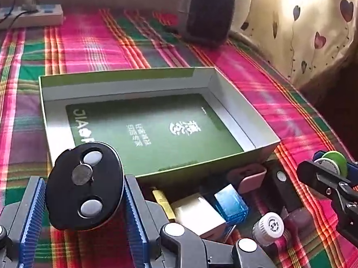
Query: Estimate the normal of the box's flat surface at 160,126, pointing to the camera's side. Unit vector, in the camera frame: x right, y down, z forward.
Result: x=0.31, y=-0.70, z=-0.65
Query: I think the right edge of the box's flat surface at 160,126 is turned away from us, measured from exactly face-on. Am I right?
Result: Yes
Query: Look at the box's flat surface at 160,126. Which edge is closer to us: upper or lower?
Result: Lower
